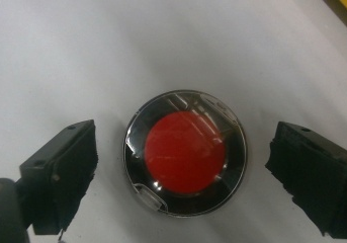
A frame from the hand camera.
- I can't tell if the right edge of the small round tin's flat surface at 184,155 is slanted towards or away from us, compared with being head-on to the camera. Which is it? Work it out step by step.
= Normal (right, down, forward): x=0.10, y=-0.08, z=-0.99
Result: Away.
